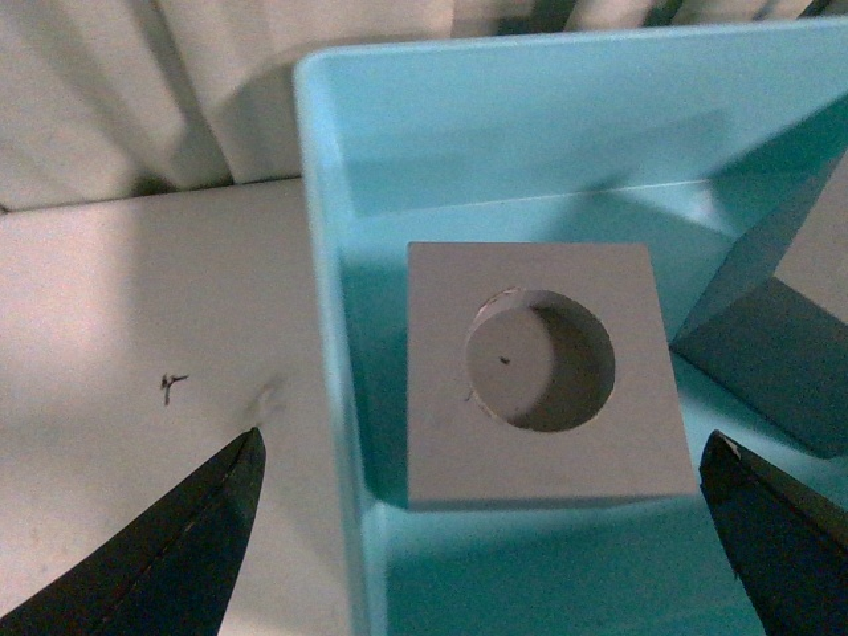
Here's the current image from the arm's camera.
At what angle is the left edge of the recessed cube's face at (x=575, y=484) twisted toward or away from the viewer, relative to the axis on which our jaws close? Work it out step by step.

Normal (right, down, forward): x=0.04, y=-0.42, z=-0.91
Line between the fingertips: x=1.00, y=0.02, z=0.02
Result: 1 deg toward the viewer

